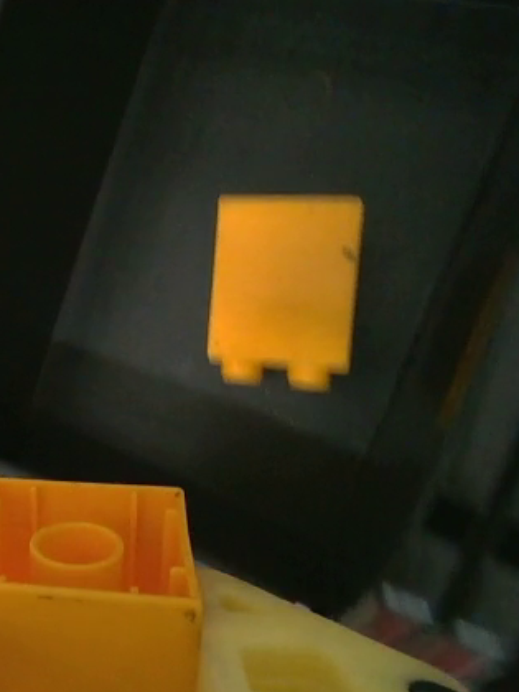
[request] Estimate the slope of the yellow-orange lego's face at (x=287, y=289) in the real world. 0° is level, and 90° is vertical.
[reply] 2 degrees.
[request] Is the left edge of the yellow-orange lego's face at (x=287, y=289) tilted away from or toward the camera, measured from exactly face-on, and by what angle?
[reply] 3 degrees away.
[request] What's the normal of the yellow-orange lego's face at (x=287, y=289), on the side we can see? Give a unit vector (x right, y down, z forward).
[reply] (-0.10, -0.04, -0.99)
